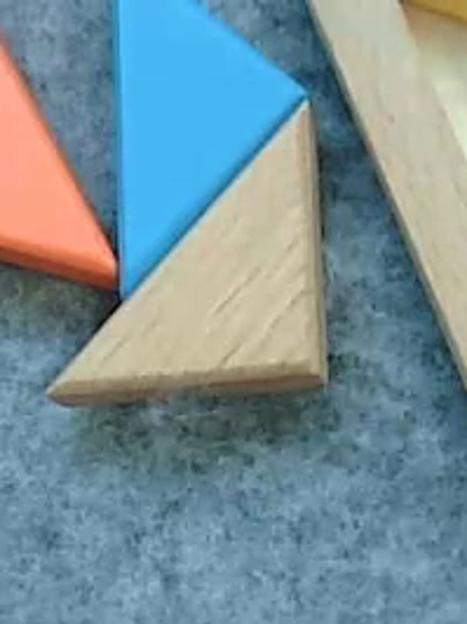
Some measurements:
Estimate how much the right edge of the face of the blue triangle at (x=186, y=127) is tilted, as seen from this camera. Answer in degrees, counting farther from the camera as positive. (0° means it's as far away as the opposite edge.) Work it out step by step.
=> Normal (right, down, forward): x=-0.20, y=-0.29, z=-0.94
Result: -15
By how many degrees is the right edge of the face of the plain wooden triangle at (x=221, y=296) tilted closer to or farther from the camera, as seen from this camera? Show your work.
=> Normal (right, down, forward): x=-0.23, y=-0.34, z=-0.91
Result: 15° closer
